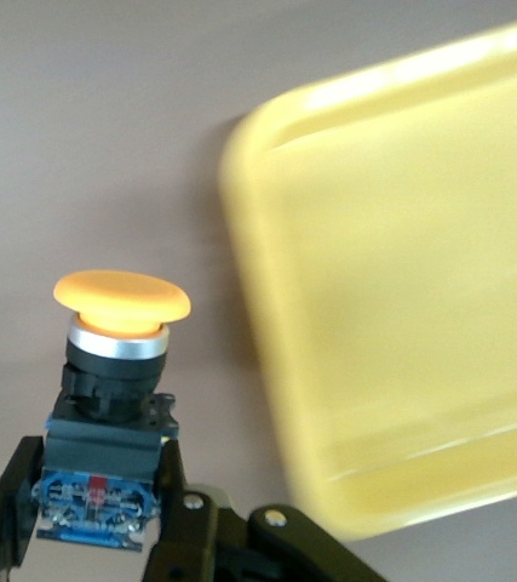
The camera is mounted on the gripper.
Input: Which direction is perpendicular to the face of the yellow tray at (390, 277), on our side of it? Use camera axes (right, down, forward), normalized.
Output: (0.31, 0.21, -0.93)
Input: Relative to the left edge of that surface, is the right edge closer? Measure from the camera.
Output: no
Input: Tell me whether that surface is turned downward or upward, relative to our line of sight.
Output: downward
